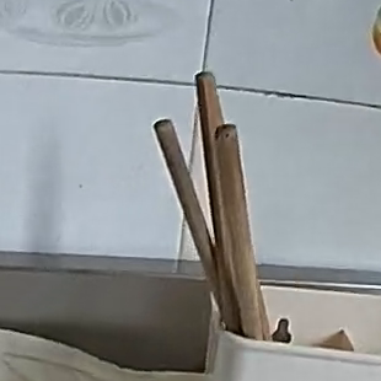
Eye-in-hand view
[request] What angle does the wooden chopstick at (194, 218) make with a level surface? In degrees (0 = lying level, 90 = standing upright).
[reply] 64°
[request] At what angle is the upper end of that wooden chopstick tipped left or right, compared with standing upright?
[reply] left by 23°
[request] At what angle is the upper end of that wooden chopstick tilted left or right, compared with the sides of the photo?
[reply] left by 18°
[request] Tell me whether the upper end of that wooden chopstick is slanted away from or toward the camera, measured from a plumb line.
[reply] toward the camera
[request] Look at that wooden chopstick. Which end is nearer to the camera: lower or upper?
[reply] the upper end
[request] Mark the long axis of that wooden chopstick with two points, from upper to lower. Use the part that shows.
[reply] (161, 119) and (228, 318)
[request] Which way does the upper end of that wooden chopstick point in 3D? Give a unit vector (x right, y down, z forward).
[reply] (-0.28, -0.86, -0.43)
